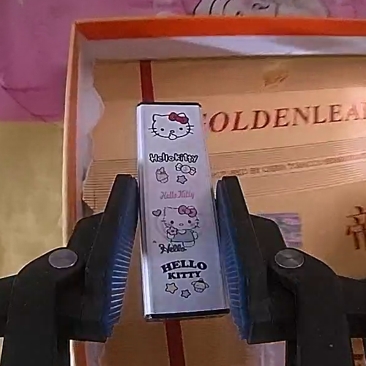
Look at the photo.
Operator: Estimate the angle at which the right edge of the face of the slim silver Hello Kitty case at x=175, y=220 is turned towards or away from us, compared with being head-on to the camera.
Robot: away from us by 4°
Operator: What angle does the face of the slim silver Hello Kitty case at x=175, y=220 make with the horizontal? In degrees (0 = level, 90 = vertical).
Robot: 3°
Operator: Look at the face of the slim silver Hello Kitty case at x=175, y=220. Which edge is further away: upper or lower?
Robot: the upper edge
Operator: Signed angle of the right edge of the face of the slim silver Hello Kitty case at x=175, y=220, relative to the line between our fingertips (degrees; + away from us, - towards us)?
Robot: 4
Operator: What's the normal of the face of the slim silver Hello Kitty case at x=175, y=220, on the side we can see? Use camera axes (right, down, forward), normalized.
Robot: [0.09, -0.40, -0.91]
